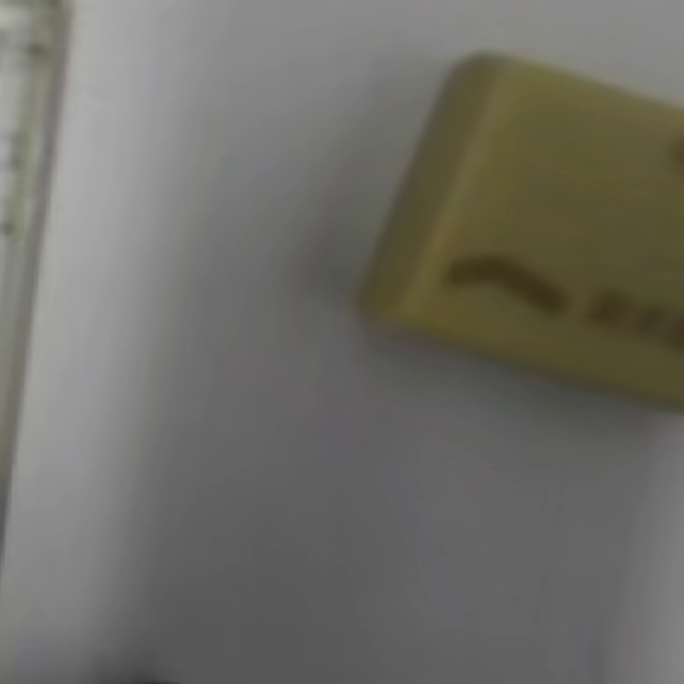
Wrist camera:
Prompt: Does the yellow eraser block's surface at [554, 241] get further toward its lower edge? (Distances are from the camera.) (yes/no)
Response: yes

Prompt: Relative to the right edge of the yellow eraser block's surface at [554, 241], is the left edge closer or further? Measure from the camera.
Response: closer

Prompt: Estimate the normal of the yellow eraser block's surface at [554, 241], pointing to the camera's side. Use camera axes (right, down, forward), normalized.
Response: (0.25, 0.25, -0.94)

